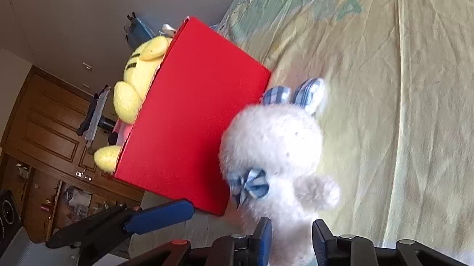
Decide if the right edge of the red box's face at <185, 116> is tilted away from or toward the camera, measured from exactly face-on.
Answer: away
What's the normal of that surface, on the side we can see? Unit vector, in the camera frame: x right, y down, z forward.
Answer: [0.53, -0.07, -0.84]
